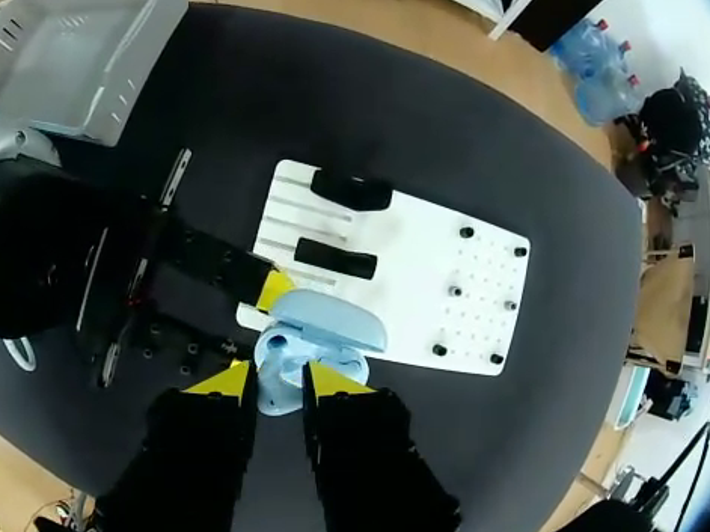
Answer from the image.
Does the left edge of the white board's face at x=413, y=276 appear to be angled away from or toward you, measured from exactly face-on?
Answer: Toward.
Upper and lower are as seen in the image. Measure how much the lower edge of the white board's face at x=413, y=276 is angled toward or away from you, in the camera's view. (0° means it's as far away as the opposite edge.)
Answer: 1° away.
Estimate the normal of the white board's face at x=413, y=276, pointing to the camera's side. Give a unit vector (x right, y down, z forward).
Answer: [0.23, -0.01, -0.97]
